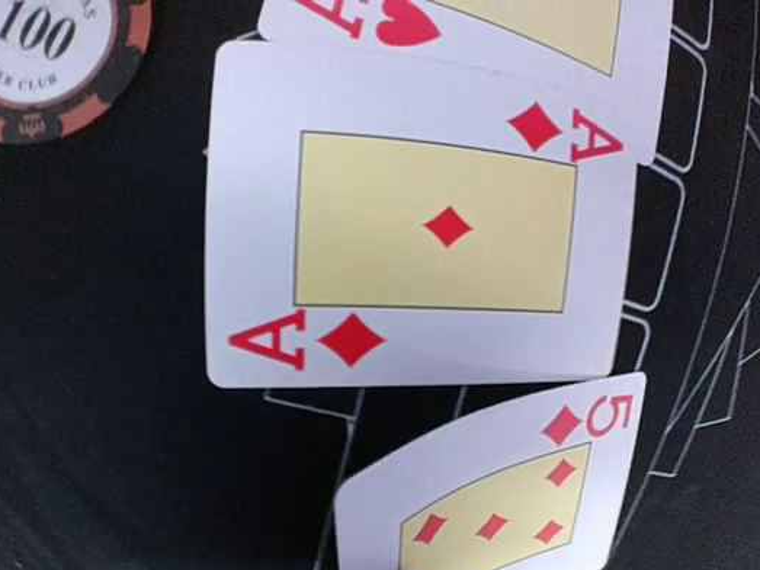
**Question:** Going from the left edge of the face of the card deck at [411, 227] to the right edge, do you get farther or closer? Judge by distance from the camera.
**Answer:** Farther

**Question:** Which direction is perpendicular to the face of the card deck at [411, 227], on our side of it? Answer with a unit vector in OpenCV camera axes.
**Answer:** [0.23, 0.15, -0.96]

